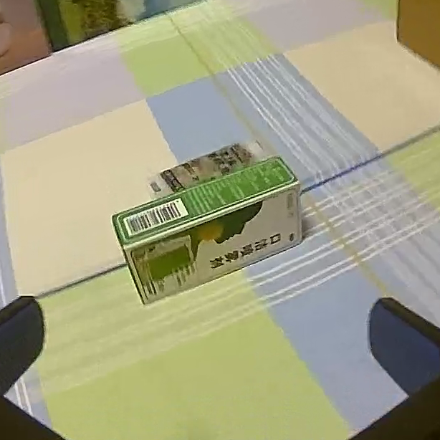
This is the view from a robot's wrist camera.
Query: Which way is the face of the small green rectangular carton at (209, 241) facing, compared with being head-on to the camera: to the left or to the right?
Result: to the right
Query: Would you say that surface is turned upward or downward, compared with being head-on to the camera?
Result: downward
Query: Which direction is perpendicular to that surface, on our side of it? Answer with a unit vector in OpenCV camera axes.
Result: [0.37, 0.59, -0.72]
